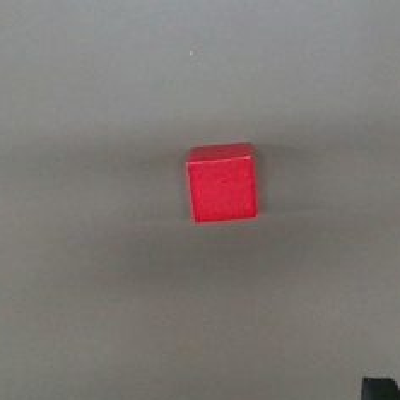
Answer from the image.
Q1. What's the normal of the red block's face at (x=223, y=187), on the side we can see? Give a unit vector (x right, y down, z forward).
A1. x=-0.05, y=0.25, z=-0.97

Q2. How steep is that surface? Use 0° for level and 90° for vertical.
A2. 2°

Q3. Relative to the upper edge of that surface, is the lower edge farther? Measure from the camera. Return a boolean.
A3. True

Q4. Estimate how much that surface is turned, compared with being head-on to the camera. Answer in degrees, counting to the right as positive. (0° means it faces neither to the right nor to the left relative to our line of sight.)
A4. -1

